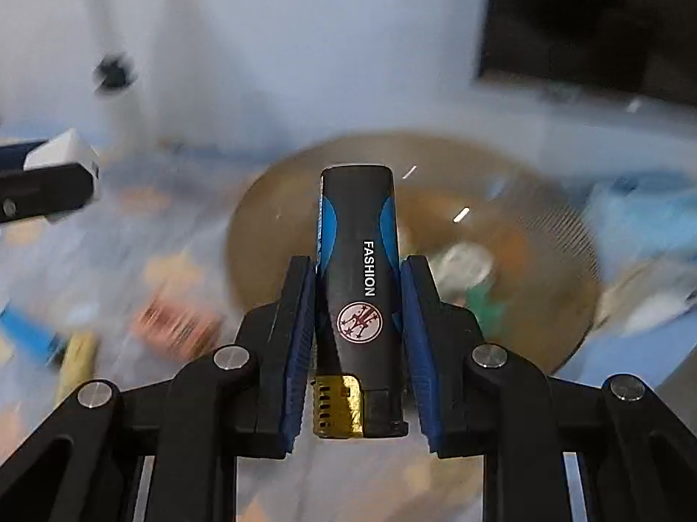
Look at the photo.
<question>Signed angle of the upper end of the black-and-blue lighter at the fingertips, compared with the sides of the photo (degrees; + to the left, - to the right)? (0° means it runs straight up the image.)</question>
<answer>1</answer>
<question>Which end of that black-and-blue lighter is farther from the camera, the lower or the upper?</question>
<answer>Upper</answer>
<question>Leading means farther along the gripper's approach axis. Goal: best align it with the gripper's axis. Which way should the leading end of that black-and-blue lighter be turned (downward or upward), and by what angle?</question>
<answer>Turn it down by 39 deg</answer>
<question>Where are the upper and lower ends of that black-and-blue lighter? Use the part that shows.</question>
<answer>(355, 164) and (358, 439)</answer>
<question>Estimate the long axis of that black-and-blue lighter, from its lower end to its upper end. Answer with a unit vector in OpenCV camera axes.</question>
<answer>x=0.00, y=-0.92, z=0.38</answer>
